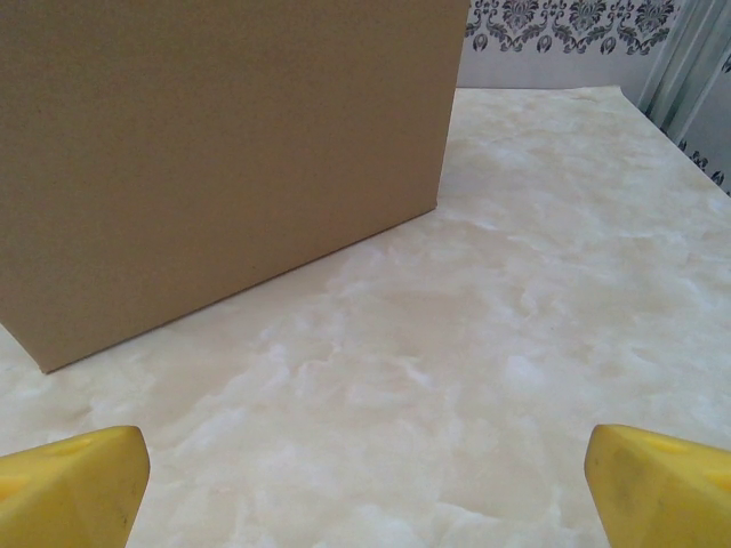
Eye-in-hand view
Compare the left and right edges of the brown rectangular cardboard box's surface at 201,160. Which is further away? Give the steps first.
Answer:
Normal (right, down, forward): (0.55, 0.60, -0.58)
Result: The right edge
